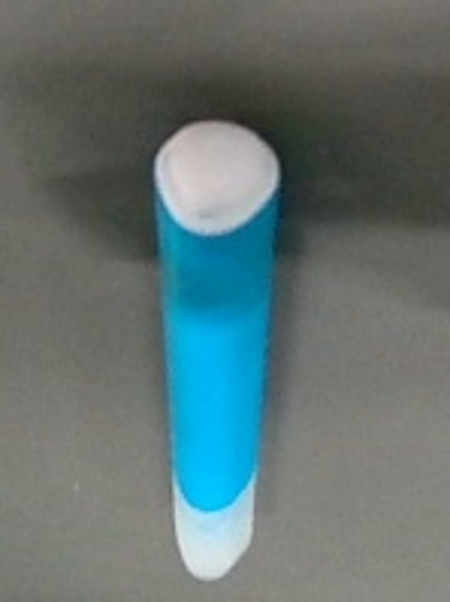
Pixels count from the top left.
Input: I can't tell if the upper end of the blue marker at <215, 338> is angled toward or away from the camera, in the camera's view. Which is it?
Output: Toward
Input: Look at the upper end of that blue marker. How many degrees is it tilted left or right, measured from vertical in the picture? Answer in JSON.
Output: {"direction": "right", "degrees": 1}
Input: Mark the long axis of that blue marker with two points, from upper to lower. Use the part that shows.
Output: <221, 122> and <209, 579>
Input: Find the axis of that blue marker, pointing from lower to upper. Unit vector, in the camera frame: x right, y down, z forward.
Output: (0.01, -0.50, -0.86)
